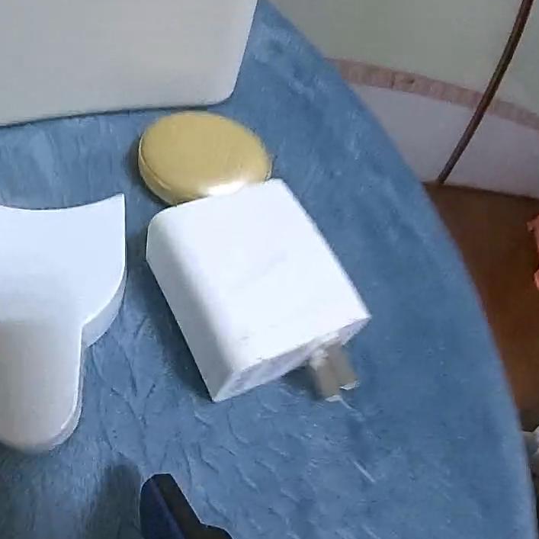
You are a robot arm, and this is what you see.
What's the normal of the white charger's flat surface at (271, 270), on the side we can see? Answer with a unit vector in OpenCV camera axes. x=0.28, y=-0.52, z=-0.80
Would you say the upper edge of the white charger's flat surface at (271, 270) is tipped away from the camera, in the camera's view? Yes
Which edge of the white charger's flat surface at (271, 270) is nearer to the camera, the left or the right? Left
